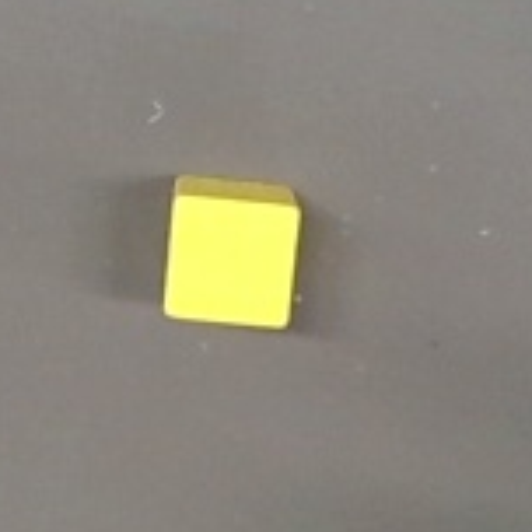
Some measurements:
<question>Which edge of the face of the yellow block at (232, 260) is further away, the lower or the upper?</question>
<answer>lower</answer>
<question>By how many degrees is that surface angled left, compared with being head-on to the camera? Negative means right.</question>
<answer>0</answer>
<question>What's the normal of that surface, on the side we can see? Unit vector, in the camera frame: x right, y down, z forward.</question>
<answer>(0.02, 0.21, -0.98)</answer>
